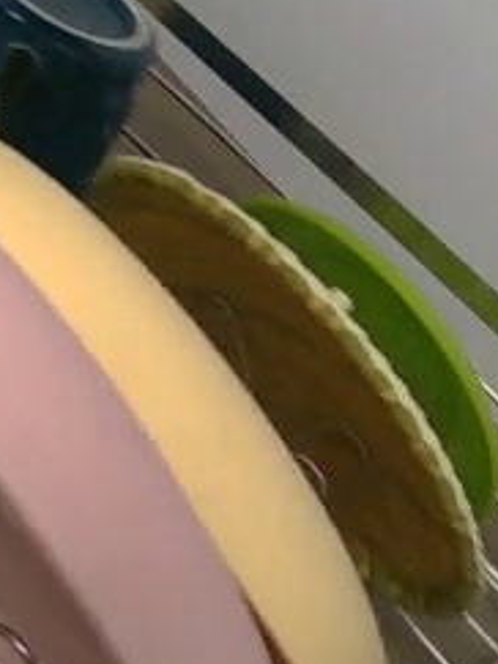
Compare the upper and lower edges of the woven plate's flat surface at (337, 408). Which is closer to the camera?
The upper edge
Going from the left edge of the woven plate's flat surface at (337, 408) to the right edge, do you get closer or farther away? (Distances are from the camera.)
Closer
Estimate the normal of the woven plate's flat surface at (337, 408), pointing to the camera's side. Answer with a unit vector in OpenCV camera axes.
[-0.69, 0.57, -0.44]
